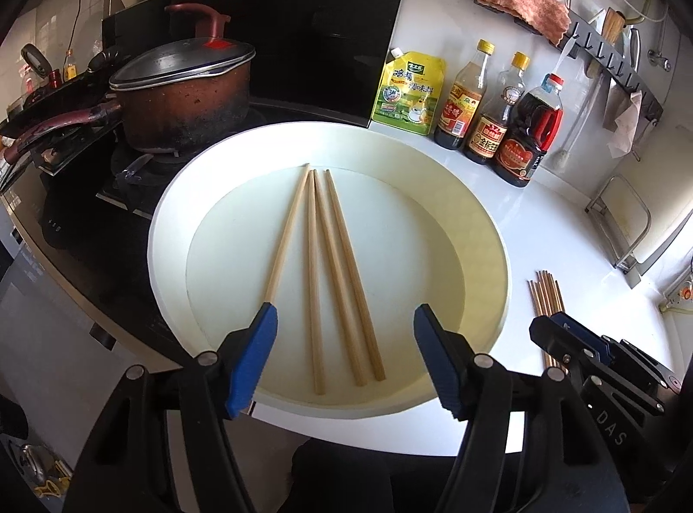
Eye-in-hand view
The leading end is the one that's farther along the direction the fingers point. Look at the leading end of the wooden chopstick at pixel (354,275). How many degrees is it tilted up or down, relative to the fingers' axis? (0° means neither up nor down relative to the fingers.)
up by 36 degrees
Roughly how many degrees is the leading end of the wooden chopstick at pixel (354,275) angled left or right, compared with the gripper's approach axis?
left by 14 degrees
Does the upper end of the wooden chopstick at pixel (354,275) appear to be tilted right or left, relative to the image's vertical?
left
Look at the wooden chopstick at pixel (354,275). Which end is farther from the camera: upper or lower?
the upper end
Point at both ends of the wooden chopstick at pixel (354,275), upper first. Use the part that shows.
(327,169) and (381,380)
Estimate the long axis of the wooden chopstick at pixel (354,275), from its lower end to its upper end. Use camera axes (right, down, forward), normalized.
(-0.20, -0.81, 0.56)
